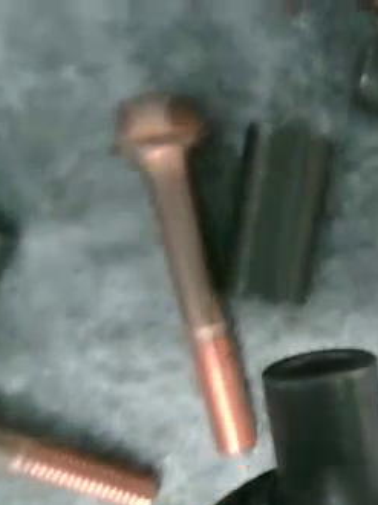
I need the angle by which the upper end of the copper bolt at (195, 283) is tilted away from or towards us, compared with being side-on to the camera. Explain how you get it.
Ends: upper (146, 95); lower (238, 453)
Axis, lower to upper (right, down, forward): (-0.22, -0.97, -0.09)
Result: 8 degrees towards us.

